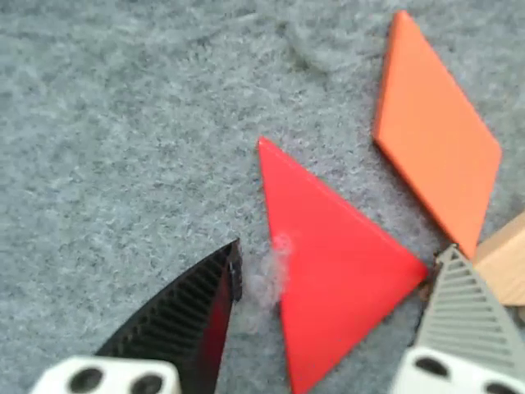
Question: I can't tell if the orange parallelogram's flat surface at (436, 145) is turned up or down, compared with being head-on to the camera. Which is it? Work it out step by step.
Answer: Normal (right, down, forward): x=-0.07, y=0.26, z=-0.96
Result: Down

